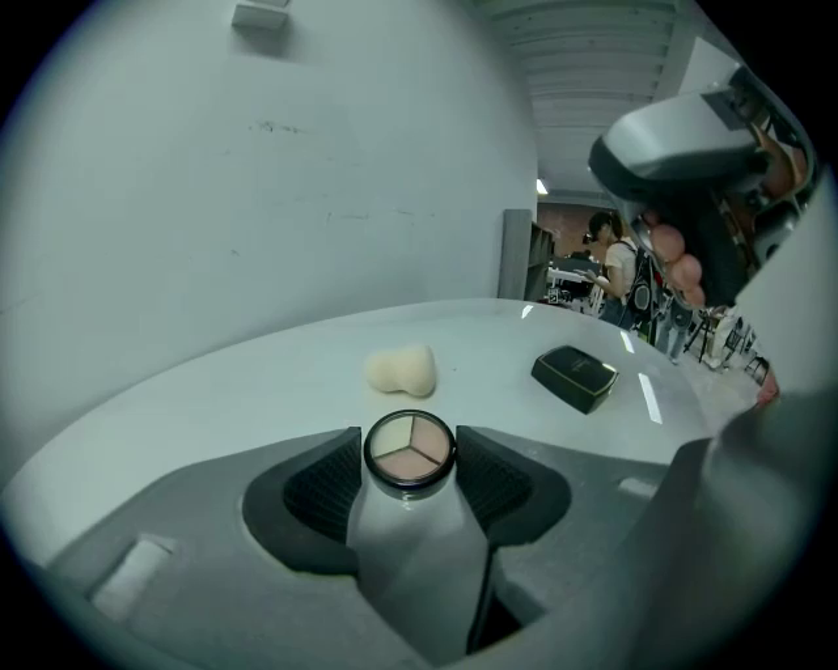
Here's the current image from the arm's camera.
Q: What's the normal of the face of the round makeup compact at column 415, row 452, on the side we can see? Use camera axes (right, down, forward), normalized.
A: x=0.00, y=-0.74, z=-0.67
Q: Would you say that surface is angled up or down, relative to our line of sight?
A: up
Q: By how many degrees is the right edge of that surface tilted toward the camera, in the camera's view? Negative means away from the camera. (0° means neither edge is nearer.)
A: 1
